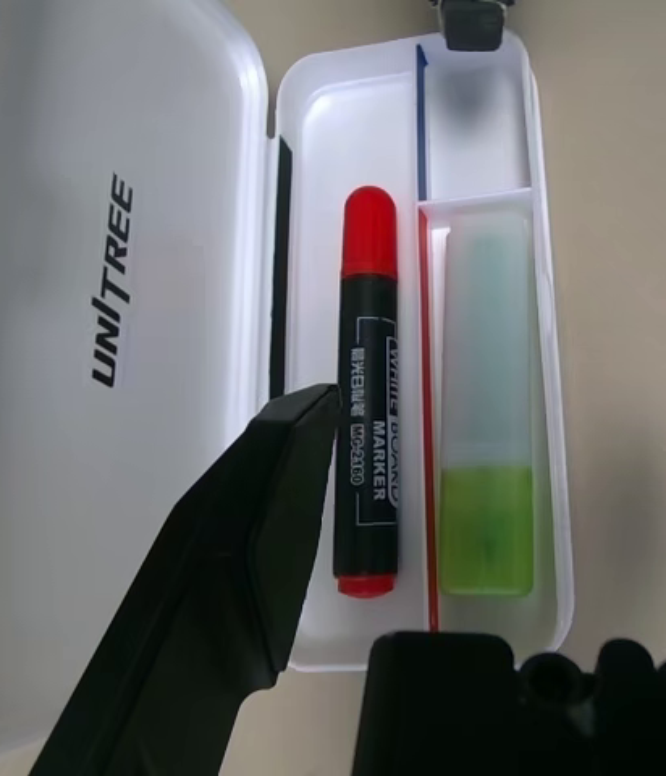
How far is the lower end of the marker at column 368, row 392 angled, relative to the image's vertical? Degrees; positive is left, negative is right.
0
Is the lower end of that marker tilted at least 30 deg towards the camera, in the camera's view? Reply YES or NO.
NO
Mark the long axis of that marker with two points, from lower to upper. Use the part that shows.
column 367, row 597 and column 369, row 186
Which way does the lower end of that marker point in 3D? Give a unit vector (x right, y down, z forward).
x=-0.02, y=0.97, z=-0.25
